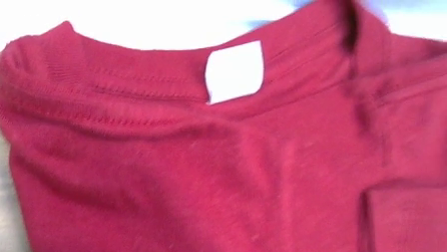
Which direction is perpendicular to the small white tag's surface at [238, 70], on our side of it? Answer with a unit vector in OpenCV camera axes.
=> x=0.49, y=-0.37, z=-0.79
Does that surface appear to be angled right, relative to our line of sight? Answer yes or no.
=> Yes
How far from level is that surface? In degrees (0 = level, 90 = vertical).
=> 5 deg
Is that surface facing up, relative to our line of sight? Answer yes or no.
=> Yes
